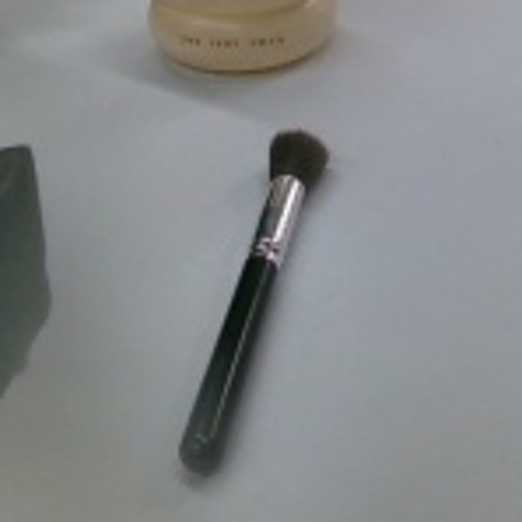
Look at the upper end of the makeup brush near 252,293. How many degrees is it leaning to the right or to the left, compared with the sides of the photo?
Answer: 19 deg to the right.
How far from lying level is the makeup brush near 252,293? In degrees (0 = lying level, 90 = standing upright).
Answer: 2 deg.
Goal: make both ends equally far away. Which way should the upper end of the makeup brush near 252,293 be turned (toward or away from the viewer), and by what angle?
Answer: Turn it 45 deg toward the viewer.
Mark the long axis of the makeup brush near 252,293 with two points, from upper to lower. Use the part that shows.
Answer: 307,132 and 192,470
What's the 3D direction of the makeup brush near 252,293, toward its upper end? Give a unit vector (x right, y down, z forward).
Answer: x=0.23, y=-0.67, z=0.71
